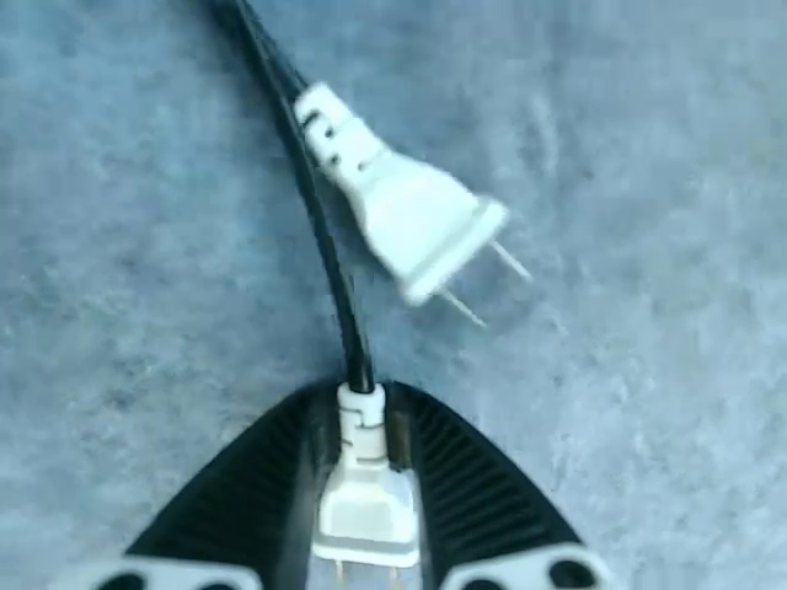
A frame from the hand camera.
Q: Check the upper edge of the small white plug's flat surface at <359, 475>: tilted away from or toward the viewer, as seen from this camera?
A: toward
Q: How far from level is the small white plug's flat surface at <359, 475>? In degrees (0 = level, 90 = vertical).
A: 12 degrees
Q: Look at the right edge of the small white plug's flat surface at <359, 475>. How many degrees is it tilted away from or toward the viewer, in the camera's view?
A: 3 degrees toward
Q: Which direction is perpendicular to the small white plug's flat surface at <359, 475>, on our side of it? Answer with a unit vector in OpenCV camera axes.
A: x=0.00, y=0.21, z=-0.98
